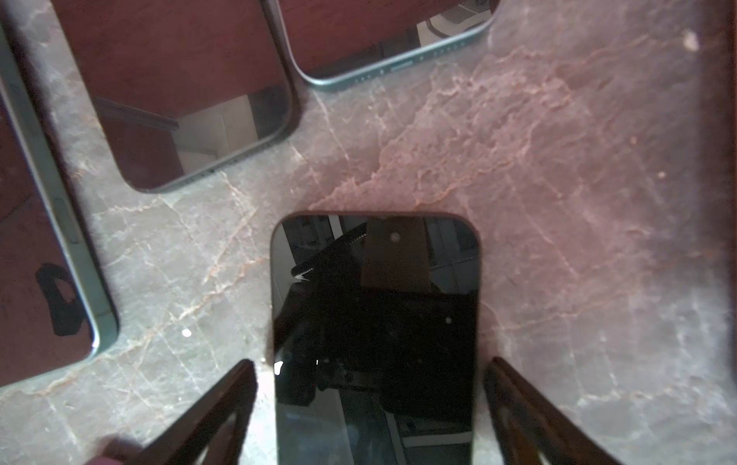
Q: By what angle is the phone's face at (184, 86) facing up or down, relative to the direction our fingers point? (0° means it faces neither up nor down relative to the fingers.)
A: 22 degrees up
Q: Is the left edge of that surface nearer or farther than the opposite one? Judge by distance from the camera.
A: farther
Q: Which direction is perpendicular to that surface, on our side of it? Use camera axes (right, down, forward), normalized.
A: (-0.08, 0.11, -0.99)
